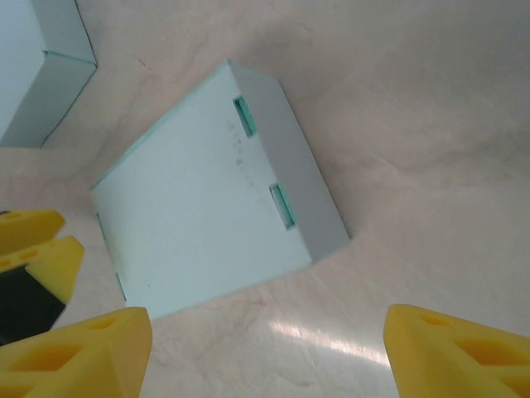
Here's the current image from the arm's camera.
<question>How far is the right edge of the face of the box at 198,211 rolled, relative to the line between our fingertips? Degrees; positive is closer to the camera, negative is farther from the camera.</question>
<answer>34</answer>
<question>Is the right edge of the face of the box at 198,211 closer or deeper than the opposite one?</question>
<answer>Closer.</answer>
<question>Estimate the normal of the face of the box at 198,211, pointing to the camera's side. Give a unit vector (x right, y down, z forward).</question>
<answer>(-0.55, 0.09, -0.83)</answer>
